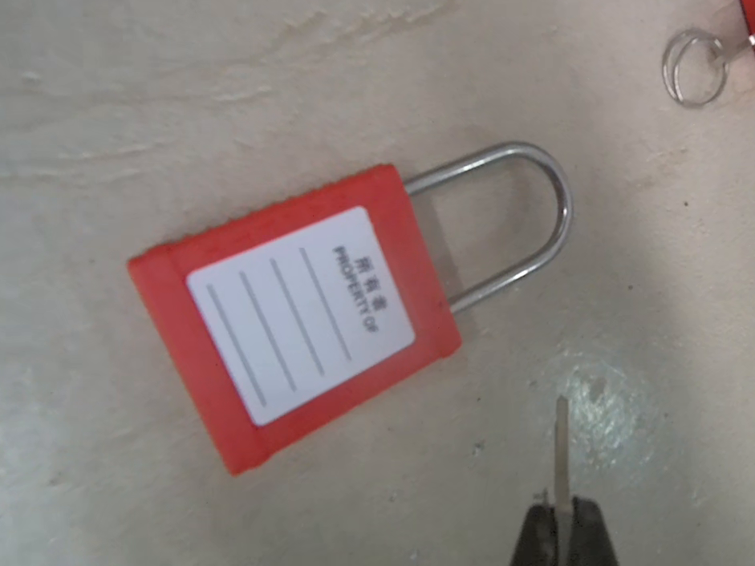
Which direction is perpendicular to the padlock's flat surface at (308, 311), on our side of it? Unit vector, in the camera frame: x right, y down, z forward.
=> x=0.23, y=0.07, z=-0.97
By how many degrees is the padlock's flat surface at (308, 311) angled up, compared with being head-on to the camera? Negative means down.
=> -7
